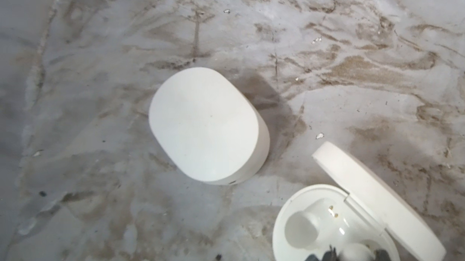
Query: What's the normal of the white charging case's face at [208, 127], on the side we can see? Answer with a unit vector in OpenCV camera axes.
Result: x=-0.41, y=-0.29, z=-0.86
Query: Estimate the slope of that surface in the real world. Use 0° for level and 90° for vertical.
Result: 0 degrees
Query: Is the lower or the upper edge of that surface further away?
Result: Upper
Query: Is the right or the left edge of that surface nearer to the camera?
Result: Right
